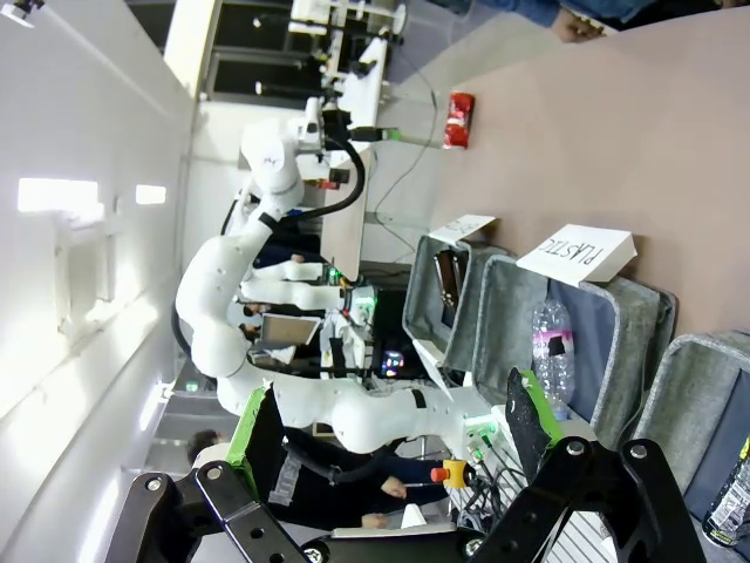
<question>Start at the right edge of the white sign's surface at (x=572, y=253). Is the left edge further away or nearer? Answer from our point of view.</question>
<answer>further away</answer>
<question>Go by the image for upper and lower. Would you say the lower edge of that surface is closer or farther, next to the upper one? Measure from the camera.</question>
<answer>closer</answer>
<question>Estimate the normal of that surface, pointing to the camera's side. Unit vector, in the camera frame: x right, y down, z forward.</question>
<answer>[-0.54, -0.79, -0.30]</answer>
